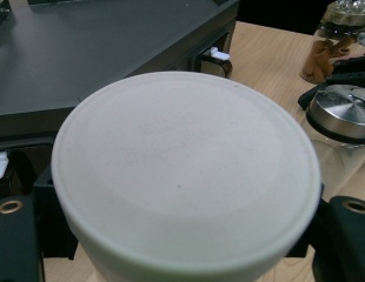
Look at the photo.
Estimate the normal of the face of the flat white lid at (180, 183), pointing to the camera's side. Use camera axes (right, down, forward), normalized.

x=0.11, y=-0.65, z=-0.75

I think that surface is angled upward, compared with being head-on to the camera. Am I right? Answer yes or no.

Yes.

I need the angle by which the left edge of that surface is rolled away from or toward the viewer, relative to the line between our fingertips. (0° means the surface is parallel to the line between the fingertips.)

Away from the viewer by 1°.

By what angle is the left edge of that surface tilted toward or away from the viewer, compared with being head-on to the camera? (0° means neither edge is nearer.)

Toward the viewer by 8°.

